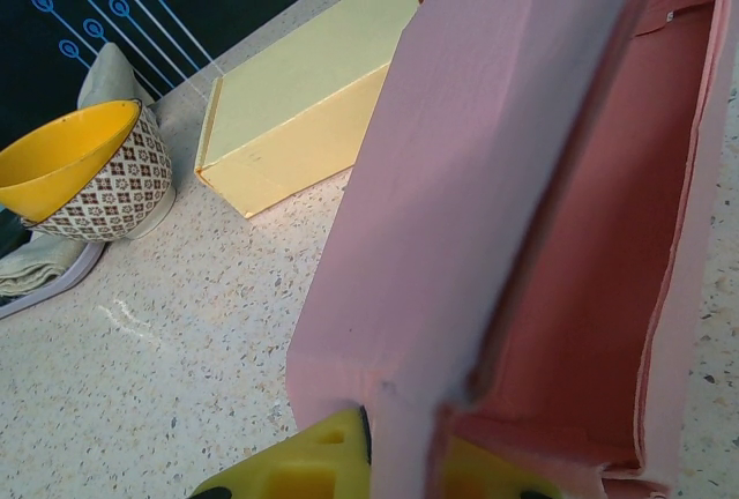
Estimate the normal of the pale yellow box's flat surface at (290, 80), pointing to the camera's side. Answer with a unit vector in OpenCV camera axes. [-0.47, -0.54, -0.70]
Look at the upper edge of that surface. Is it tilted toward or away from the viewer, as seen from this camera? Away.
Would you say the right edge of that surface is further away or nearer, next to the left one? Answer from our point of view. Nearer.
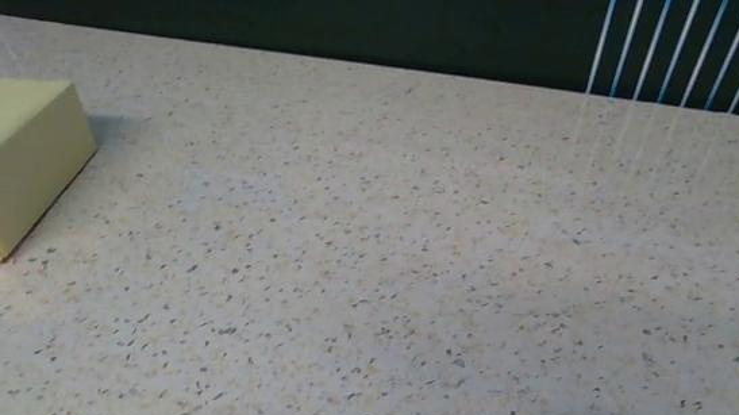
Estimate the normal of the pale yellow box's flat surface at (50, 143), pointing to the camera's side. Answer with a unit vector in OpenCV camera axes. [1.00, 0.03, -0.07]
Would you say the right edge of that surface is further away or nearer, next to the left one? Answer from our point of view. Further away.
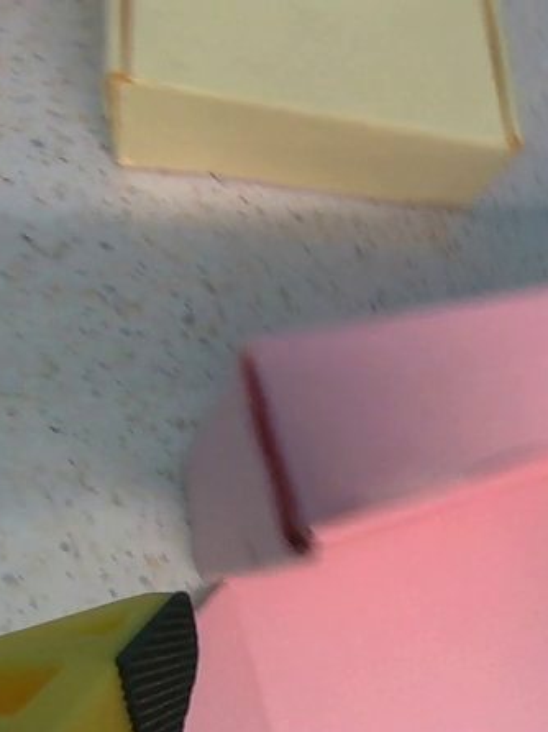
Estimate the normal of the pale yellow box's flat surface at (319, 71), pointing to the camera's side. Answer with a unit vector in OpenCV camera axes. [0.21, -0.30, -0.93]
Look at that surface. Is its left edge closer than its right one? Yep.
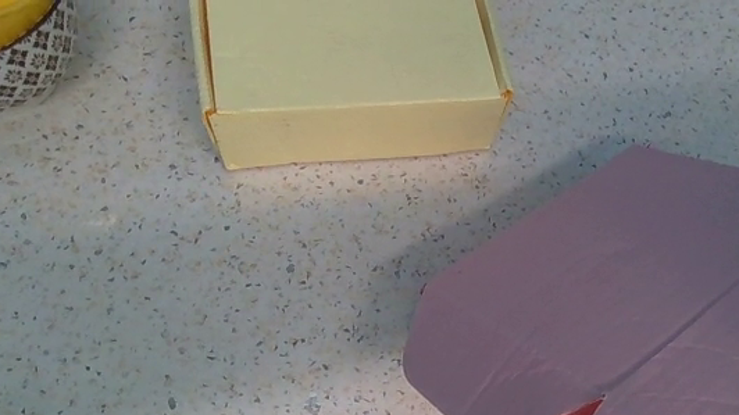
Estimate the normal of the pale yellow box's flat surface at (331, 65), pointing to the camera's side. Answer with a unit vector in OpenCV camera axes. [0.06, -0.48, -0.88]
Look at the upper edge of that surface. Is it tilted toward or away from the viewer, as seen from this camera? Away.
